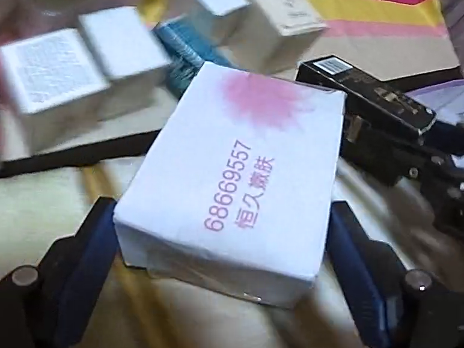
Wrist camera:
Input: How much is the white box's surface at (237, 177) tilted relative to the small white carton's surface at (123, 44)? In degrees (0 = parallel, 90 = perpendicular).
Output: 25 degrees.
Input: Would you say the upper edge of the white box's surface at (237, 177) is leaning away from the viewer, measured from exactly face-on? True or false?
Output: True.
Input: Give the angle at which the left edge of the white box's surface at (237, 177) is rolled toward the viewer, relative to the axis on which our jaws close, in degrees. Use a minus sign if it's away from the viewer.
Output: 3
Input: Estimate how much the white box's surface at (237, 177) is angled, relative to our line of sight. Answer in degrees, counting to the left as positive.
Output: -6
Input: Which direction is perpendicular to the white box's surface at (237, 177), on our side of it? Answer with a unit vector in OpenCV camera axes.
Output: (0.08, -0.58, -0.81)
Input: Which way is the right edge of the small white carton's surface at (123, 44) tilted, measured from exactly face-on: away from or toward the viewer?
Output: Away from the viewer.
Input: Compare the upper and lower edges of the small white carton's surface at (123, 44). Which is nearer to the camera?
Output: The lower edge.
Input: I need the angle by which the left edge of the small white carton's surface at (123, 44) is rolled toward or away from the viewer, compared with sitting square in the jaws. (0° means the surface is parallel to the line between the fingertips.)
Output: Toward the viewer by 24 degrees.
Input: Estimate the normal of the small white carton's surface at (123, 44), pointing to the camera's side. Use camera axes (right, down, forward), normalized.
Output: (0.44, -0.37, -0.82)
